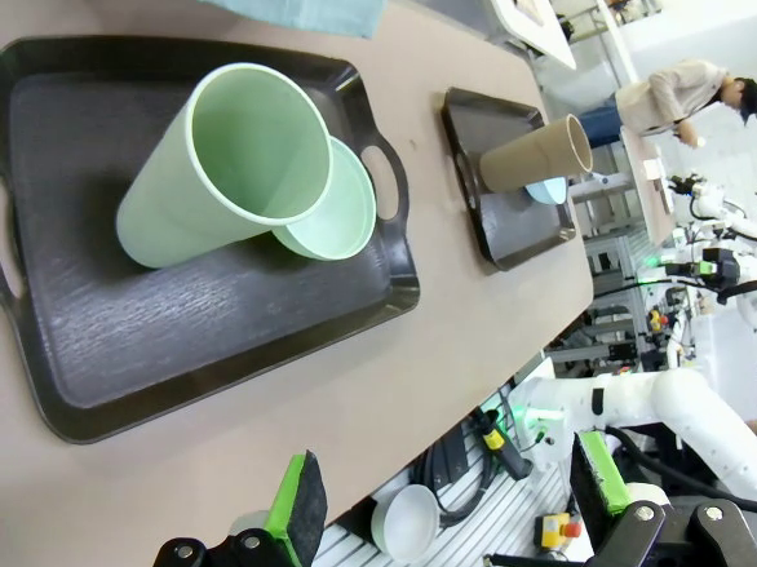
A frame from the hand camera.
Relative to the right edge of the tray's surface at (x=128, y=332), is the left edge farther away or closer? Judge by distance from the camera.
Closer
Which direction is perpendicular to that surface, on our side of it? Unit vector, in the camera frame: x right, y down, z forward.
x=0.71, y=-0.18, z=-0.68
